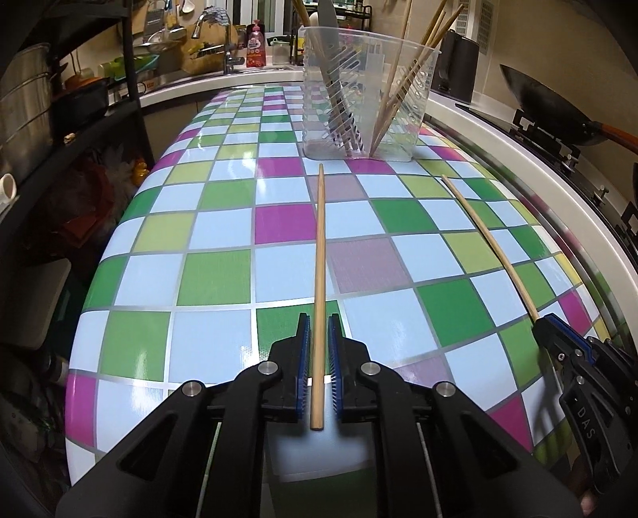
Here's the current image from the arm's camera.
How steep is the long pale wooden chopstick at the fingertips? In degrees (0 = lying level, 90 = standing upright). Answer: 2°.
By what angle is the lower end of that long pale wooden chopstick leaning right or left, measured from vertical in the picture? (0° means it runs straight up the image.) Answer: Left by 1°.
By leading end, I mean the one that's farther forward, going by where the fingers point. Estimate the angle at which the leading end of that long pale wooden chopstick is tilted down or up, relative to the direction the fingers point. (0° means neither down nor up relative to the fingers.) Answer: Up by 31°.
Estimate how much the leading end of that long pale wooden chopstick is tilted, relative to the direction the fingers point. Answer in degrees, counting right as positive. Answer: 1
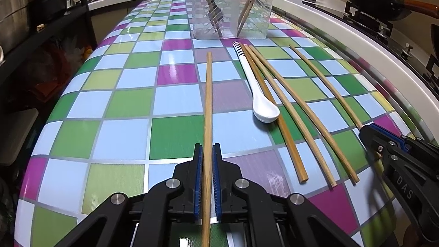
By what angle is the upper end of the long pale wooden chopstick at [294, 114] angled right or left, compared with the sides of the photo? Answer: Left by 32°.
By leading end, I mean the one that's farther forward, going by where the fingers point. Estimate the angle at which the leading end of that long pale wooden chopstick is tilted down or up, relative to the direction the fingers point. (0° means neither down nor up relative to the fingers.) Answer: Up by 27°.
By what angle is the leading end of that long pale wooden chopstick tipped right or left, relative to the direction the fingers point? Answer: Left by 10°.
